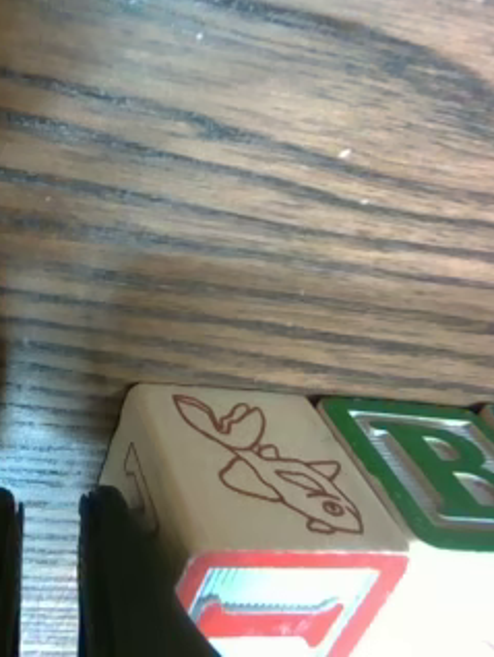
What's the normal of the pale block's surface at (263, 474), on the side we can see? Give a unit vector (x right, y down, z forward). x=0.29, y=-0.83, z=-0.48
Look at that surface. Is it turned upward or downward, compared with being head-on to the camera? upward
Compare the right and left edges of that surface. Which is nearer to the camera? the left edge
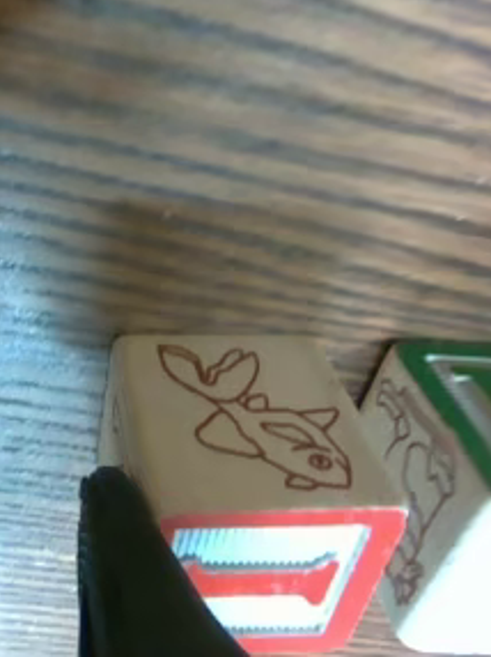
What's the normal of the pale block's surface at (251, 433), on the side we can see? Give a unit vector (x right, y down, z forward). x=0.20, y=-0.78, z=-0.59
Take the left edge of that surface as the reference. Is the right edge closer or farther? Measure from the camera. farther
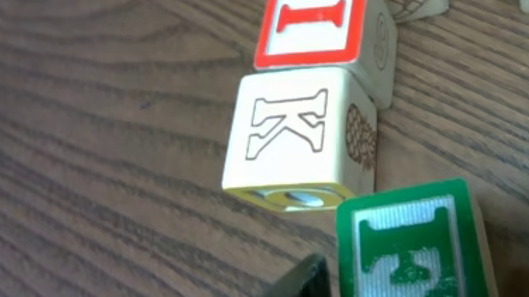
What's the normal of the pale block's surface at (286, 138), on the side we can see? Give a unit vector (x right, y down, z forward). x=-0.48, y=-0.35, z=-0.80
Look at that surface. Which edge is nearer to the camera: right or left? the right edge
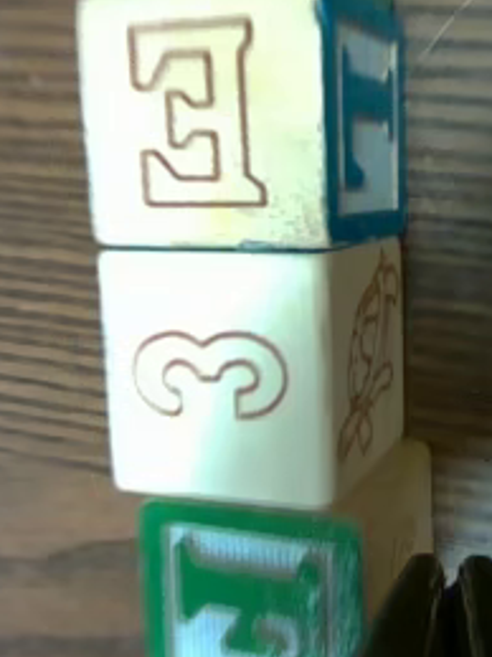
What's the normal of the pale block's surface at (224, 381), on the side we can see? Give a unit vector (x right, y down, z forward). x=-0.44, y=0.17, z=-0.88
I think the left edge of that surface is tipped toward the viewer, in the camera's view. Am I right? no
